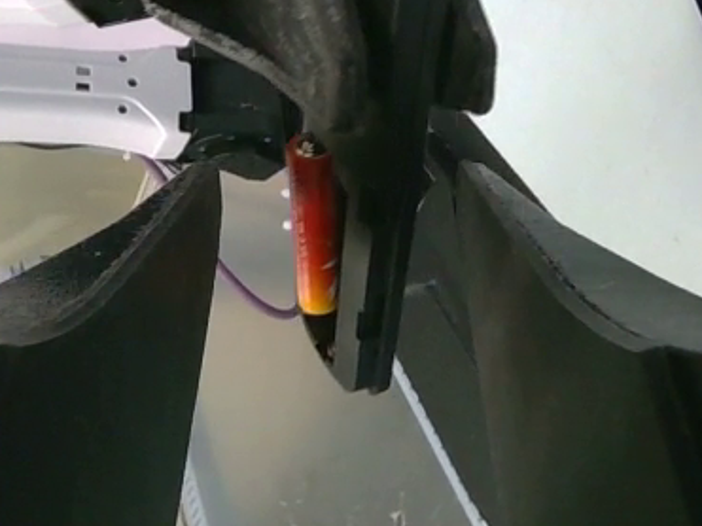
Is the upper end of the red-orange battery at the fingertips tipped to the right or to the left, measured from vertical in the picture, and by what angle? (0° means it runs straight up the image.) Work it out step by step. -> Ends: upper [310, 132]; lower [319, 315]
Result: 3° to the left
